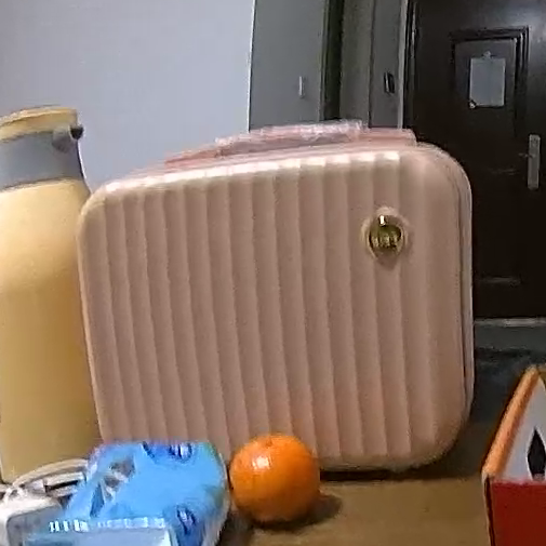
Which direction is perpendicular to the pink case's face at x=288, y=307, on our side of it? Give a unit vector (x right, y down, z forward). x=-0.32, y=0.12, z=-0.94
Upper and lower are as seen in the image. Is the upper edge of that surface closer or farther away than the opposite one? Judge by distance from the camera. closer
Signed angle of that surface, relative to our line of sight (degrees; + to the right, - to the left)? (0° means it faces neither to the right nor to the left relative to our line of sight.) -18
